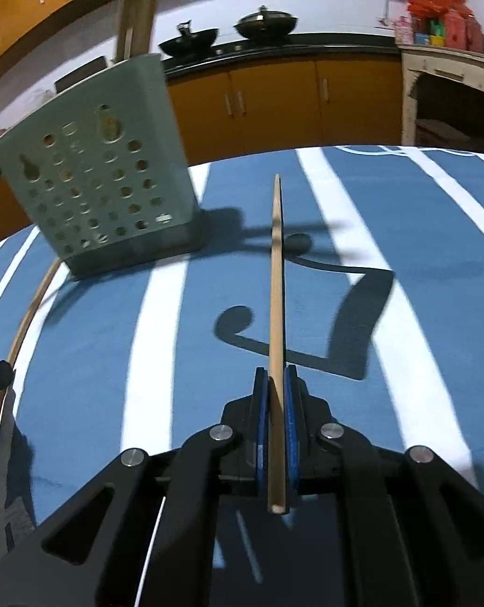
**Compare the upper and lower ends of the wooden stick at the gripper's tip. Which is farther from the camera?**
The upper end.

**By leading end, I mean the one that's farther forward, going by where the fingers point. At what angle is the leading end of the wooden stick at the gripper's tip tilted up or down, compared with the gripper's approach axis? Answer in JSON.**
{"direction": "up", "degrees": 34}

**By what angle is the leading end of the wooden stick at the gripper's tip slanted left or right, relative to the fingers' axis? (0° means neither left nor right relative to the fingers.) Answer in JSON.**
{"direction": "none", "degrees": 0}

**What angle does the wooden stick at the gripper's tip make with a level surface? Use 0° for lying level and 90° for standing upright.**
1 degree.

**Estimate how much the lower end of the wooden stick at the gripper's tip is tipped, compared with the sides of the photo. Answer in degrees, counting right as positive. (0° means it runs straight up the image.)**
0

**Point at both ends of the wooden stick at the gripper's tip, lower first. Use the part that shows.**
[277, 514] and [277, 174]

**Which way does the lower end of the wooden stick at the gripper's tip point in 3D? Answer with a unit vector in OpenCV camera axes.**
(-0.08, 0.75, -0.66)

